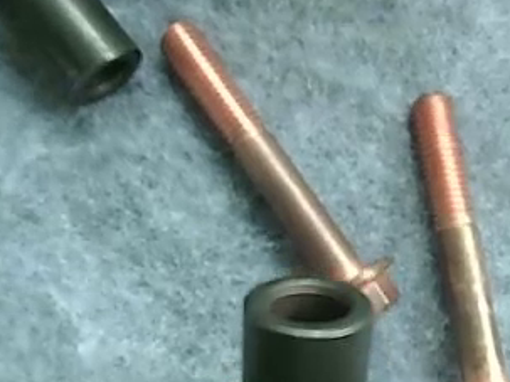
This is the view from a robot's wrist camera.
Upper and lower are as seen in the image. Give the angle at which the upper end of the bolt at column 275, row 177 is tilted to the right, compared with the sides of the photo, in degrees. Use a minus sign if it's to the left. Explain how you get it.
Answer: Ends: upper column 168, row 27; lower column 374, row 316
Result: -36
